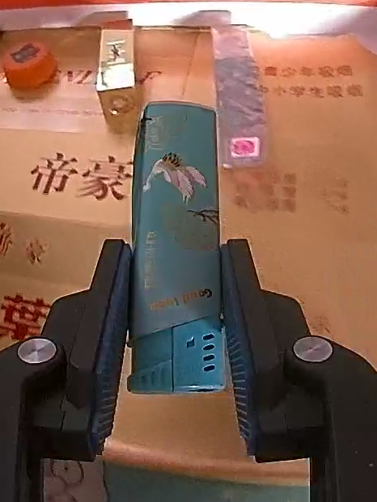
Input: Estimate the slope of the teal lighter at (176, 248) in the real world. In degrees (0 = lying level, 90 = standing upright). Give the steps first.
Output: Ends: lower (179, 393); upper (174, 102)
Axis, upper to lower (right, down, forward): (0.03, 0.94, -0.34)
Up: (-0.11, -0.46, -0.88)
Result: 8°
